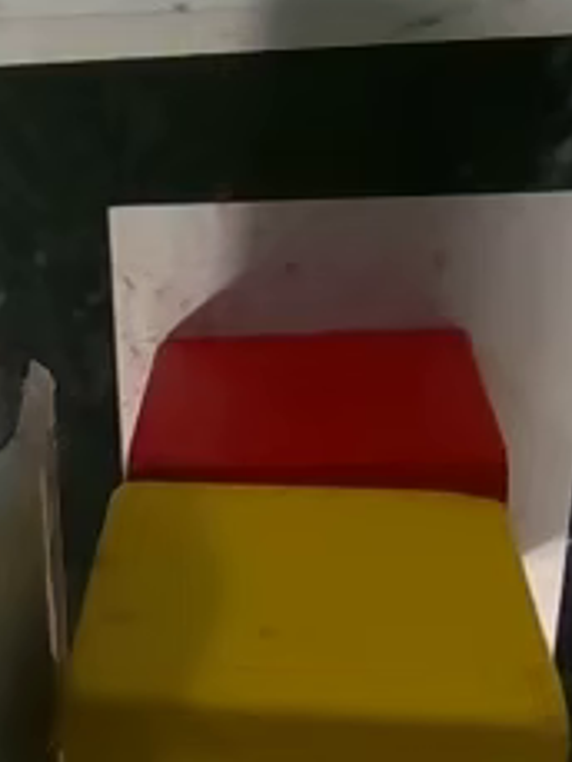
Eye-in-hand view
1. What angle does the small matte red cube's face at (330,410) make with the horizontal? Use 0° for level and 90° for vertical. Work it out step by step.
Normal (right, down, forward): x=-0.01, y=-0.93, z=-0.38
Up: x=0.00, y=0.37, z=-0.93
Result: 90°
